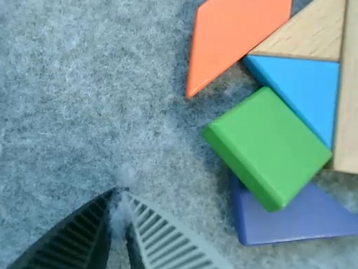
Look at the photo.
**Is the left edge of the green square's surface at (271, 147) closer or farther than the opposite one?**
closer

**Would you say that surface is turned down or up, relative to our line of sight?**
up

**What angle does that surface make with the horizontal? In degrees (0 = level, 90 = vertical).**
27°

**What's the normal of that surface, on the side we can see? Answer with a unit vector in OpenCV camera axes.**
(0.35, -0.37, -0.86)

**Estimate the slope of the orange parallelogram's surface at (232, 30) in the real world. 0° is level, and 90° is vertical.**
5°

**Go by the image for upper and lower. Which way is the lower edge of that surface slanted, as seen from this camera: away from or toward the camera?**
toward

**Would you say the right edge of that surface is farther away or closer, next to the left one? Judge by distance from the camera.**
farther away

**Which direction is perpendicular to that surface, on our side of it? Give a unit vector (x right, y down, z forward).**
(0.12, -0.09, -0.99)

